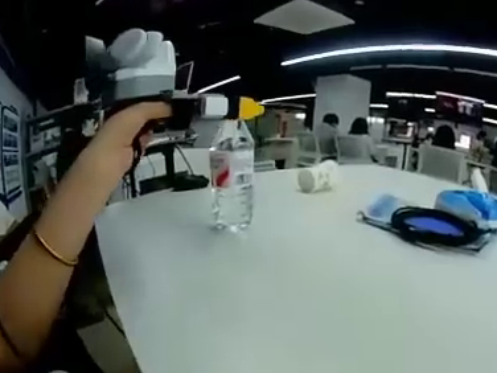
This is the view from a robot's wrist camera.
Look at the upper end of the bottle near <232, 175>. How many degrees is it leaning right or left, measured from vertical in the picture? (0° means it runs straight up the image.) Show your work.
Ends: upper <233, 119>; lower <234, 230>
Result: 0°
